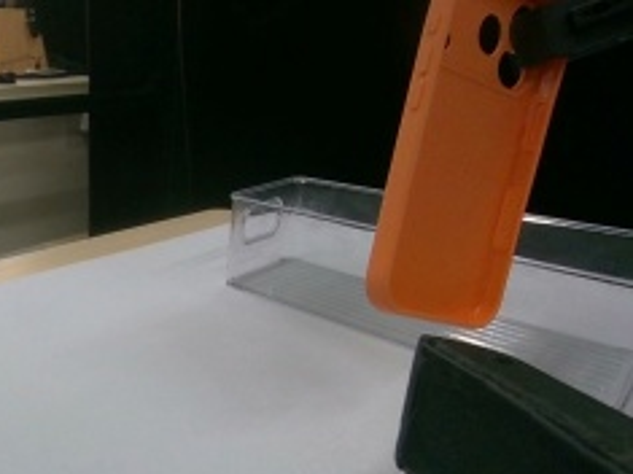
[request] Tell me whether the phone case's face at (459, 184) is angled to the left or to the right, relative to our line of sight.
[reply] to the right
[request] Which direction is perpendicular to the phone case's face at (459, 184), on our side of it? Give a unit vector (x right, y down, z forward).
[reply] (0.68, 0.01, -0.74)
